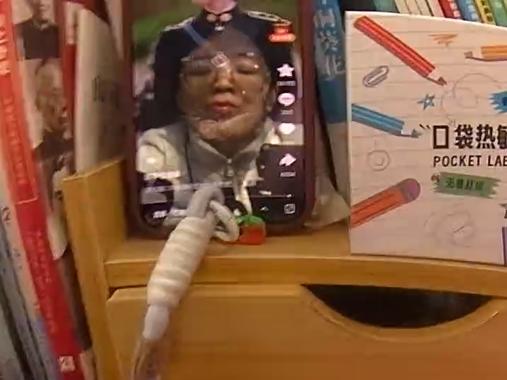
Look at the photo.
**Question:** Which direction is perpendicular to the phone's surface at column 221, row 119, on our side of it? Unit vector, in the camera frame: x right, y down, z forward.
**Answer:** x=-0.09, y=-0.01, z=-1.00

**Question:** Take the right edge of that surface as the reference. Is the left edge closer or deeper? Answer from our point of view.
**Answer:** Deeper.

